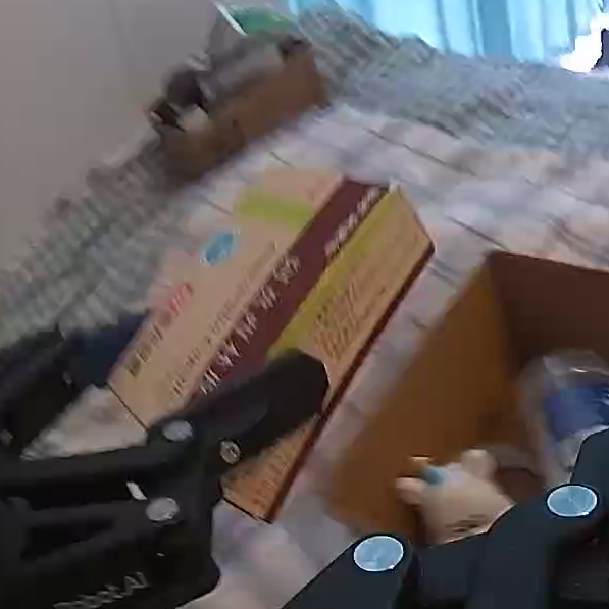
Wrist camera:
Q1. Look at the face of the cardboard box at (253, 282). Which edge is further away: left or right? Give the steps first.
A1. Normal (right, down, forward): (-0.54, -0.58, -0.61)
Result: left

